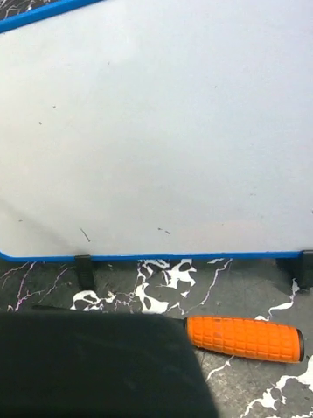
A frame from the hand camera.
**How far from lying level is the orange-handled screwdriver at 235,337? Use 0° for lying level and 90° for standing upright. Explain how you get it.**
Ends: left 177,329; right 304,347
Axis, right to left (right, down, forward): (-1.00, 0.01, 0.06)
Up: (-0.01, -0.42, -0.91)
Result: 3°

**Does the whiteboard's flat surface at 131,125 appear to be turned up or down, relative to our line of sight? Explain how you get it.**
Normal (right, down, forward): (0.06, 0.70, -0.72)
Result: Down

